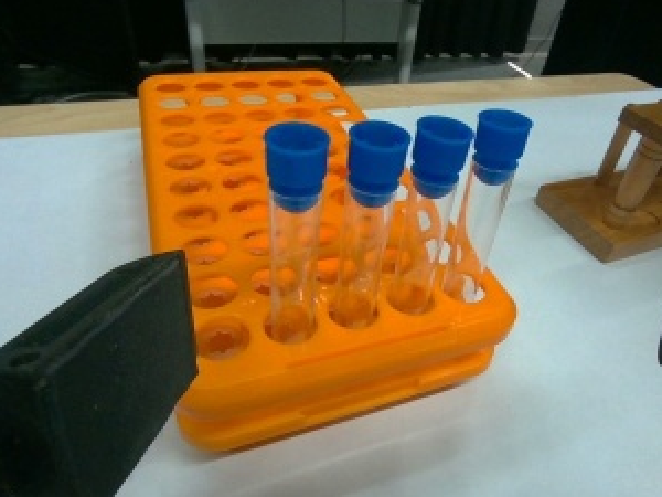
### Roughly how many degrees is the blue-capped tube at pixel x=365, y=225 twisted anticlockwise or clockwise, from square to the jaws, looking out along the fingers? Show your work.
Ends: lower x=350, y=328; upper x=381, y=121
Axis, upper to lower (right, down, forward): [-0.06, 0.71, 0.71]
Fingers: [0.10, -0.31, 0.95]
Result: clockwise by 9 degrees

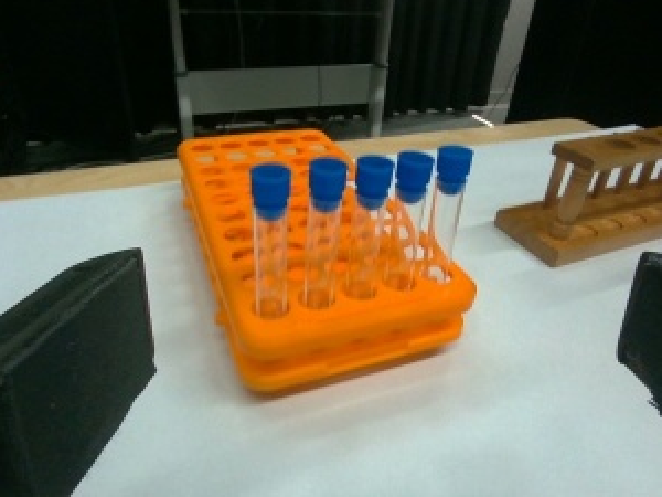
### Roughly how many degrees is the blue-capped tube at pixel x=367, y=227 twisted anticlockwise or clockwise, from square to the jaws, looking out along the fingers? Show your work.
Ends: lower x=360, y=298; upper x=374, y=156
Axis, upper to lower (right, down, forward): [-0.03, 0.78, 0.62]
Fingers: [0.02, -0.31, 0.95]
Result: clockwise by 3 degrees

